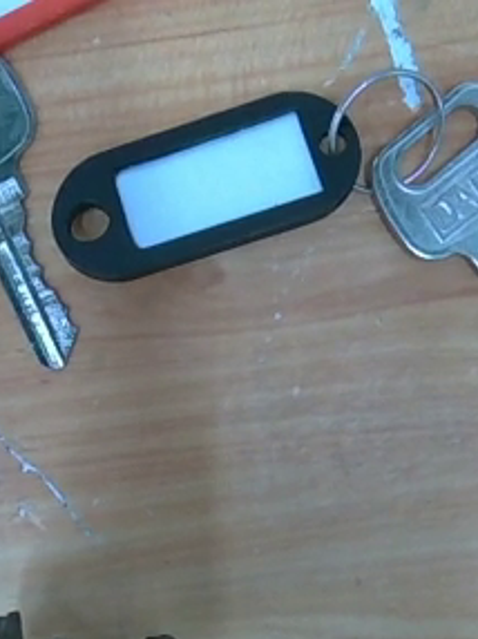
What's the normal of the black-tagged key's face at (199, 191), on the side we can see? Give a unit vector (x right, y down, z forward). x=0.03, y=-0.28, z=-0.96
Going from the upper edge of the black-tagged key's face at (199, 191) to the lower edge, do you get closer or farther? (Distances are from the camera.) Closer.
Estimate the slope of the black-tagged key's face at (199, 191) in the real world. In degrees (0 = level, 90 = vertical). 15°.
